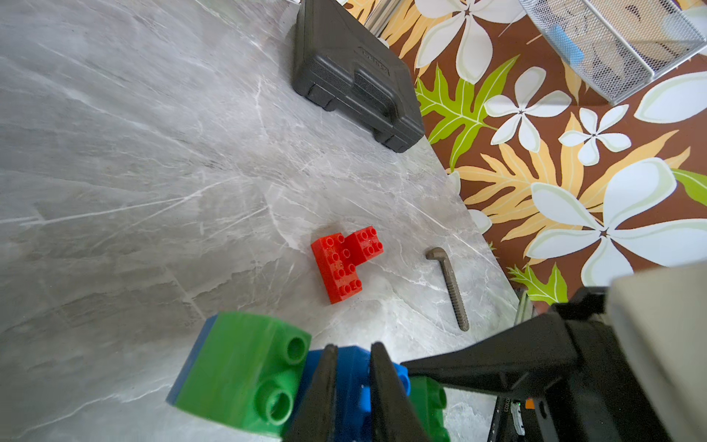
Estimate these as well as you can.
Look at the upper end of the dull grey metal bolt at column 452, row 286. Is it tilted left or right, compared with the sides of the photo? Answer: left
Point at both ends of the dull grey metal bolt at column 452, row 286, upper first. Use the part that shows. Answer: column 439, row 245 and column 466, row 331
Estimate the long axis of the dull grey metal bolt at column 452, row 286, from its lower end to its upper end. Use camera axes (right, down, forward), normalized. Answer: x=-0.21, y=-0.93, z=0.30
